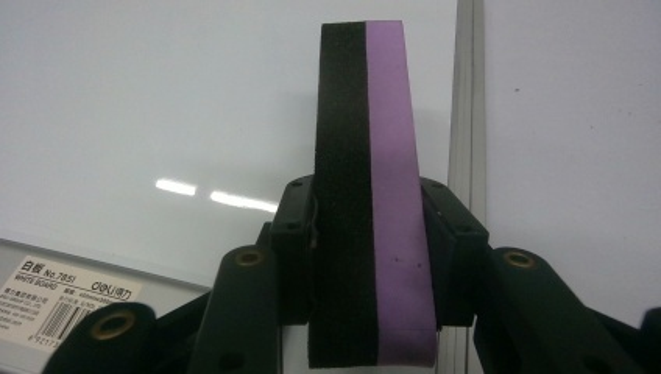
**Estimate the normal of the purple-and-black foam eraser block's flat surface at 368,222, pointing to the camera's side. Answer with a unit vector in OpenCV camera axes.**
[-0.04, -0.44, -0.90]

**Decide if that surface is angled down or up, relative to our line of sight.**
up

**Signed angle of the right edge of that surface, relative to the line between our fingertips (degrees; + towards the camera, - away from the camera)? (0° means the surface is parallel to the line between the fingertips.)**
3

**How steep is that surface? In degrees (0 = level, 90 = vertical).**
3°

